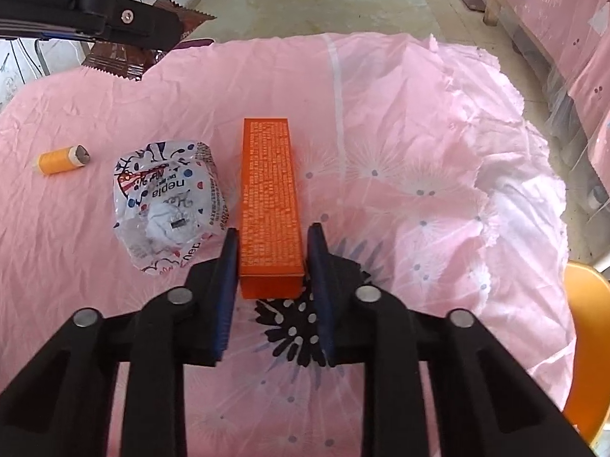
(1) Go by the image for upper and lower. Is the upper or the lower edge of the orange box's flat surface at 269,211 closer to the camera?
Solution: the lower edge
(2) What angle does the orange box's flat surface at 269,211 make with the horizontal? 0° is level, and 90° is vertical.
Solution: 15 degrees
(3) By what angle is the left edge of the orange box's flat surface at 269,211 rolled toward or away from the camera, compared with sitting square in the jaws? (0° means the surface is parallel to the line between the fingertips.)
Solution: 0 degrees
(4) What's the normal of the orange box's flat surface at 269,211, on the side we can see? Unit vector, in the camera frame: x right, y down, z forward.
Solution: (0.08, -0.58, -0.81)
